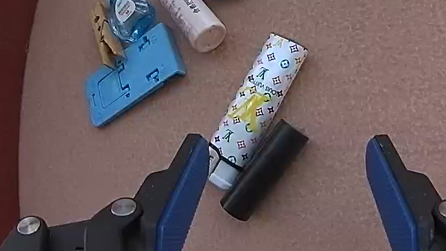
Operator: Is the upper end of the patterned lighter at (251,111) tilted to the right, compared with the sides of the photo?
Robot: yes
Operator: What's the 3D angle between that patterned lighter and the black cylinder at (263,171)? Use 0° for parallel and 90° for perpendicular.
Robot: 5 degrees
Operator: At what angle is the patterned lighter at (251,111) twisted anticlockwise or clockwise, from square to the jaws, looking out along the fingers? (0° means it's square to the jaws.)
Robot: clockwise by 31 degrees
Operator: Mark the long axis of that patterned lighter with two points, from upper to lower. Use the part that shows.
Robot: (290,39) and (211,183)
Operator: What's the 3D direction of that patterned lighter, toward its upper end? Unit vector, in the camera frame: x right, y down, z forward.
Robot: (0.48, -0.87, -0.12)
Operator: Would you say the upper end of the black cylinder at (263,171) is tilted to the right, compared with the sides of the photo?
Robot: yes
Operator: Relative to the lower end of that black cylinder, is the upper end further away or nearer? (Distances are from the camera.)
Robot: nearer
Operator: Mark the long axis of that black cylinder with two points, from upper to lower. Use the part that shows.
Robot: (293,127) and (231,215)
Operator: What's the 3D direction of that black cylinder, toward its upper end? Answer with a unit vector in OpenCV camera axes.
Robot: (0.55, -0.82, -0.17)
